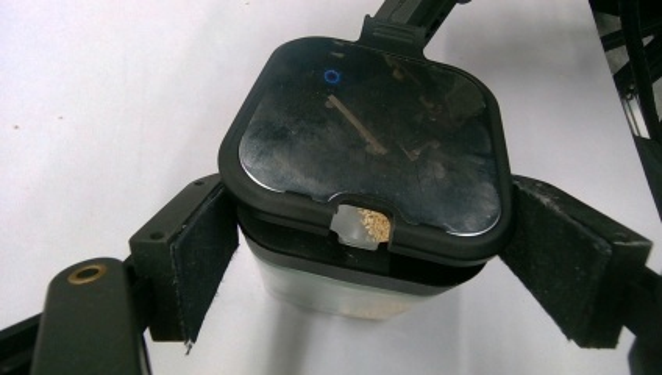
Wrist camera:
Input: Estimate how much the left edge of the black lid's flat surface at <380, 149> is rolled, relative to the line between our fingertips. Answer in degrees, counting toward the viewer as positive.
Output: 3
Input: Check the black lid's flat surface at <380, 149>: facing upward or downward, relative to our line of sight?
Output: Up
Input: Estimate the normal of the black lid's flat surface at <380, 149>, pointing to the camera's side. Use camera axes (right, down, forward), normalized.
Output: [0.06, -0.47, -0.88]
